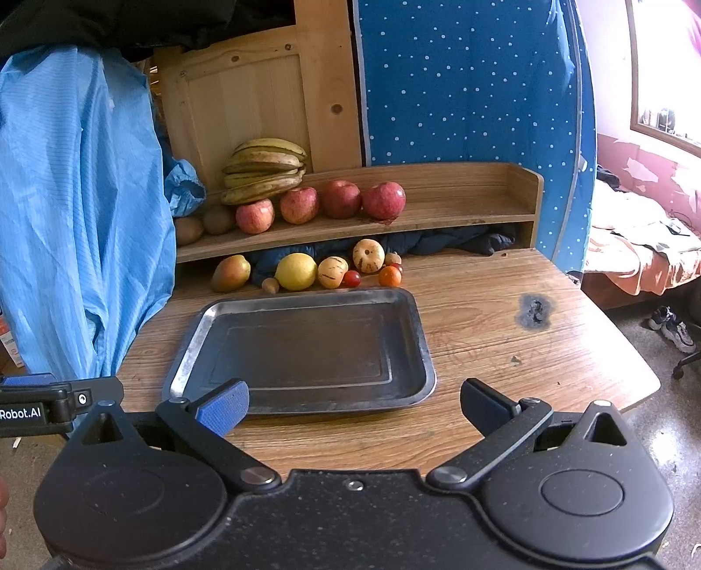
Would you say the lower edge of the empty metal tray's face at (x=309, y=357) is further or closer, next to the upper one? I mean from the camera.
Closer.
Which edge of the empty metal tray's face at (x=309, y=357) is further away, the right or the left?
The left edge.
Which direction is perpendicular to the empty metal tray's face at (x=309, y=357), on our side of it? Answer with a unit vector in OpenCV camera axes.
x=-0.09, y=-0.83, z=-0.55
